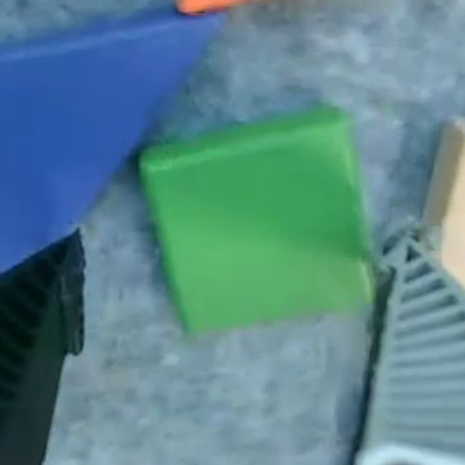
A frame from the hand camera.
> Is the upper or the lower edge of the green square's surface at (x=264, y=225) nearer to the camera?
upper
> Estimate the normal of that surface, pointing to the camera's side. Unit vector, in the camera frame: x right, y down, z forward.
x=0.11, y=0.43, z=-0.89
